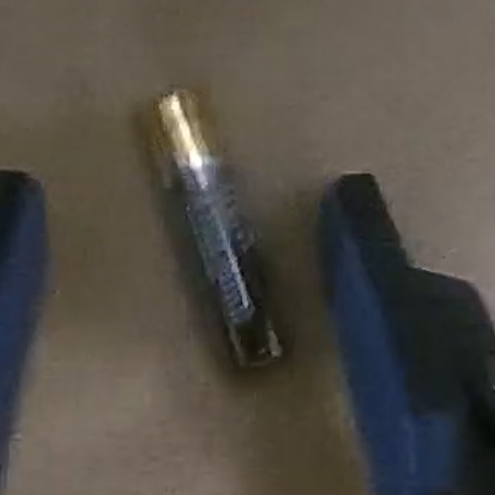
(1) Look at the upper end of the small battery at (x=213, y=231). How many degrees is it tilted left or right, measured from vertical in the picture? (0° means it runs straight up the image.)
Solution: left by 20 degrees
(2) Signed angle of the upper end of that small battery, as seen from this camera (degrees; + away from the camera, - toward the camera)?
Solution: -1
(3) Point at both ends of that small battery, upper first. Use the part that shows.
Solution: (x=163, y=94) and (x=263, y=367)
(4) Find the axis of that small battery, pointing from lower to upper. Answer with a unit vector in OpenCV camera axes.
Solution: [-0.34, -0.94, -0.05]
